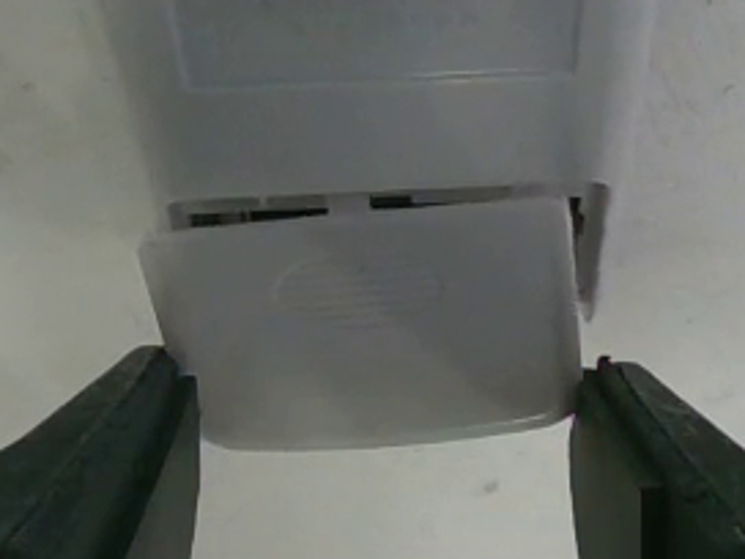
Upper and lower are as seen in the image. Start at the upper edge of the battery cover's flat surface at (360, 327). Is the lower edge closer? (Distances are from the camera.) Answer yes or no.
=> no
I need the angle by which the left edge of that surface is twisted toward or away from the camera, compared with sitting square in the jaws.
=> 1° away
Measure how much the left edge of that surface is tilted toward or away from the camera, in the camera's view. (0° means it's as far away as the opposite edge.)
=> 3° away
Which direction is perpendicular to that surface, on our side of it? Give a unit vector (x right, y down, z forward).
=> x=-0.03, y=0.38, z=-0.92
